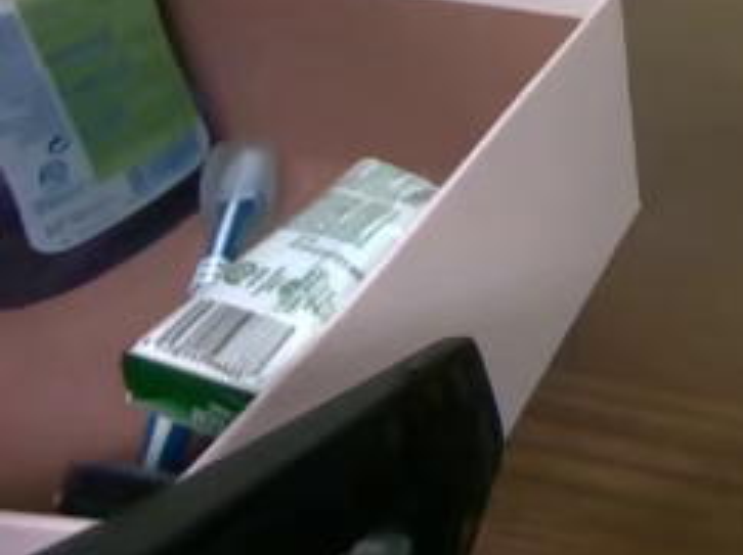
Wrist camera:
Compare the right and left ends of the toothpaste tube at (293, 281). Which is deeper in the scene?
right
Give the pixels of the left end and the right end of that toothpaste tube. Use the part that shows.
(152, 412) and (413, 169)
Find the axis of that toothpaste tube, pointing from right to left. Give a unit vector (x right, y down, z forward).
[-0.54, 0.63, -0.55]
